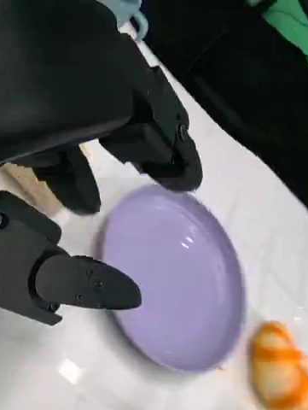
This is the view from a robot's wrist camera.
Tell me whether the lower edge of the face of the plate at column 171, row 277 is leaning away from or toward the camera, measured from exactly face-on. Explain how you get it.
Normal (right, down, forward): [0.61, -0.40, -0.68]
Result: toward
